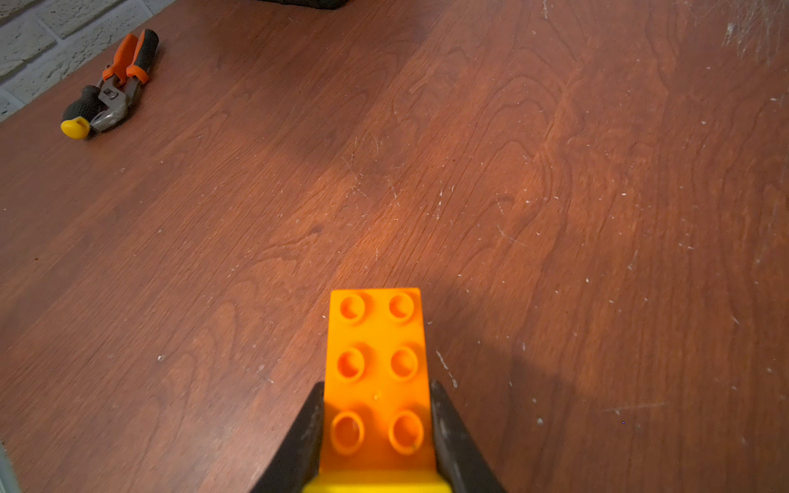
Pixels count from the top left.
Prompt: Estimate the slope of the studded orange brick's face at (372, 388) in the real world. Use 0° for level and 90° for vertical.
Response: 8°

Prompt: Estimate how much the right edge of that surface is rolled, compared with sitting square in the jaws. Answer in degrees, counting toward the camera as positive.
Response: 1

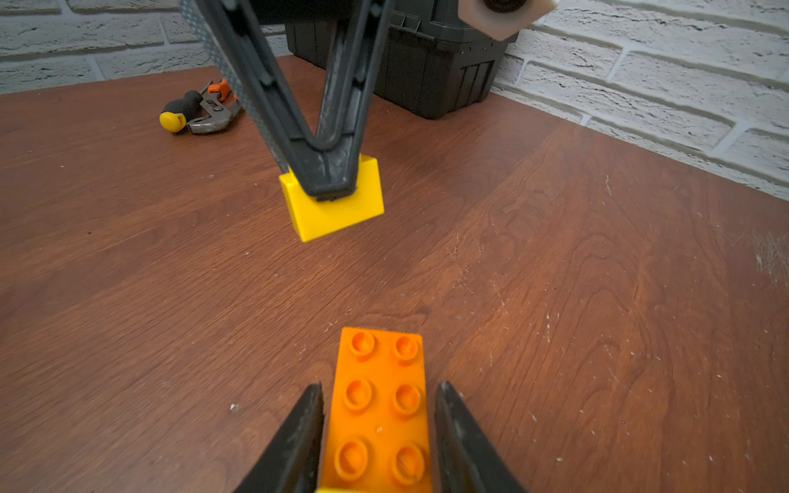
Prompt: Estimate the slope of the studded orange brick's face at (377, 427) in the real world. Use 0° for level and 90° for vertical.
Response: 8°

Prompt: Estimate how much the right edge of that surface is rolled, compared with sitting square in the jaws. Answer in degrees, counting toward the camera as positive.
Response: -5

